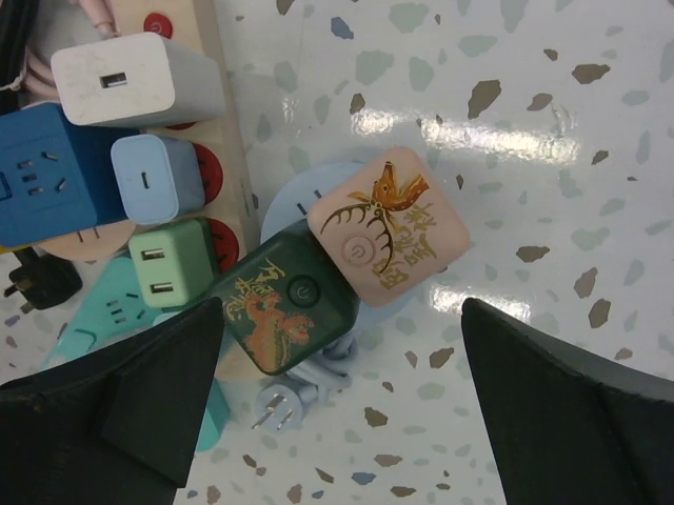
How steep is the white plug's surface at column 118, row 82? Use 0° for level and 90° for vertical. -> 1°.
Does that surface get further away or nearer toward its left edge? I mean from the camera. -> Further away.
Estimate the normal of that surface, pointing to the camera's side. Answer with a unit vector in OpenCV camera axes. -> [-0.12, 0.24, -0.96]
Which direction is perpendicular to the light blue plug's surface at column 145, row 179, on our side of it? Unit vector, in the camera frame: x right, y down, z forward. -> [0.00, 0.21, -0.98]
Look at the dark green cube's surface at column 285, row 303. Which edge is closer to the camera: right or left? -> Right.
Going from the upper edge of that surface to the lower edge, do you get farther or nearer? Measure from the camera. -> Farther.
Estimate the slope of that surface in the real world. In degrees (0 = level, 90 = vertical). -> 5°.
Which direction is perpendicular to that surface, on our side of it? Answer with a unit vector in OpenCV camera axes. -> [-0.10, 0.18, -0.98]
